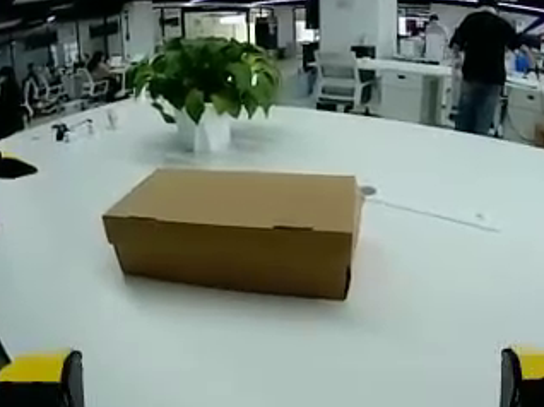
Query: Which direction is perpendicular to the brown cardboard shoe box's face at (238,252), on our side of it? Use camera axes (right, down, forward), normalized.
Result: [-0.21, 0.47, -0.86]
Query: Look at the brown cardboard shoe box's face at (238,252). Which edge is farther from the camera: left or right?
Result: Left
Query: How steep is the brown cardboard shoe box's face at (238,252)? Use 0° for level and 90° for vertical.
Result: 88°
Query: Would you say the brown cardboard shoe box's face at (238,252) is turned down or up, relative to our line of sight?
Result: Down
